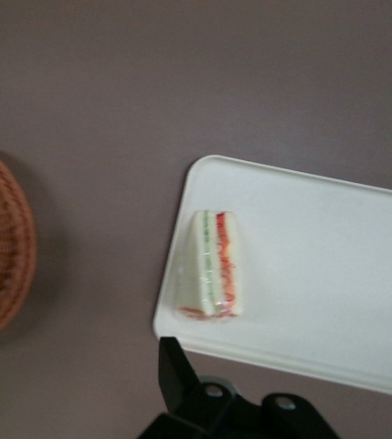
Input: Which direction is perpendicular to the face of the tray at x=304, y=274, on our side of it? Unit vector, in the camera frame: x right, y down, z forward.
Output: x=0.19, y=0.10, z=-0.98
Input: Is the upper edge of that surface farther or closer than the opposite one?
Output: Closer
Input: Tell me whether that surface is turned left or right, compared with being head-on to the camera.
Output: Right
